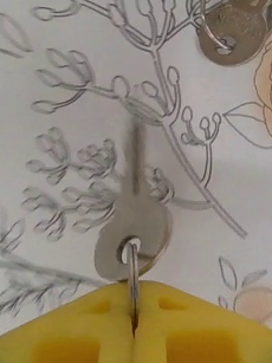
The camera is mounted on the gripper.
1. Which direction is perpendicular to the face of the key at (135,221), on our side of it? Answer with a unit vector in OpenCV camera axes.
(0.07, 0.29, -0.95)
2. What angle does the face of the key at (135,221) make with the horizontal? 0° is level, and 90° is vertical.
0 degrees.
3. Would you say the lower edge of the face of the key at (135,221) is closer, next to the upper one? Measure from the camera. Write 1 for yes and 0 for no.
0
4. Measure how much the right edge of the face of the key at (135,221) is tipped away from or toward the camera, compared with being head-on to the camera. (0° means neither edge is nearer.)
Away by 4 degrees.
